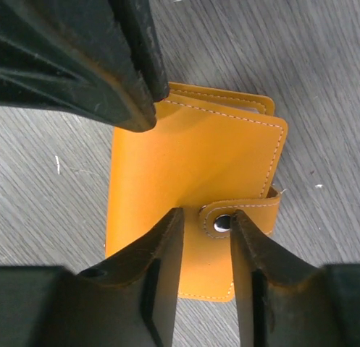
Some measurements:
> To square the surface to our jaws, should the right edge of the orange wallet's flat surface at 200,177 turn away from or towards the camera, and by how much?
0 degrees
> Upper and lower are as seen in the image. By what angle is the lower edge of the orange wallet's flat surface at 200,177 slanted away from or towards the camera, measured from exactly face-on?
away by 20 degrees
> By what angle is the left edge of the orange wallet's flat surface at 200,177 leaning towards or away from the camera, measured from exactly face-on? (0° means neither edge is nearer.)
away by 2 degrees
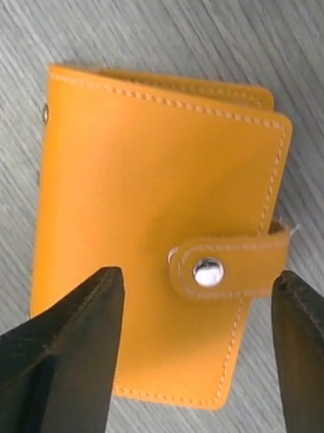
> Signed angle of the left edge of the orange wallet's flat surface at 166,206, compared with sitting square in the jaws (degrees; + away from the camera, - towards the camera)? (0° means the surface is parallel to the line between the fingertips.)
-1
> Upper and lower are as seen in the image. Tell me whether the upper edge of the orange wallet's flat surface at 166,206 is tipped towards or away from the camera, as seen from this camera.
towards
